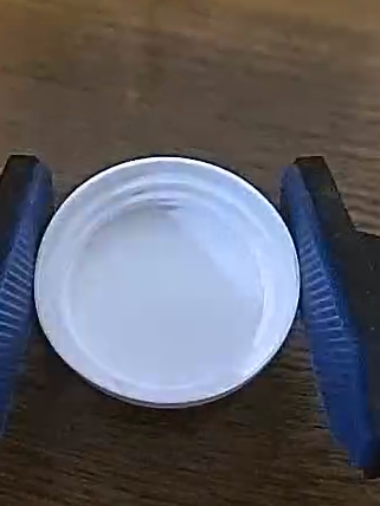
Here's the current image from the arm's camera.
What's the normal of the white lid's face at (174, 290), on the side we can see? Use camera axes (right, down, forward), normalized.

x=0.02, y=-0.28, z=-0.96

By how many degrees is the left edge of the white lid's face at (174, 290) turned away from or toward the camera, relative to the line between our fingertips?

0°

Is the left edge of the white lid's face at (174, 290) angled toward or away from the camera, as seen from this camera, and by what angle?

0°

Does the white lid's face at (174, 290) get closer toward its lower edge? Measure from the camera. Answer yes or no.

yes

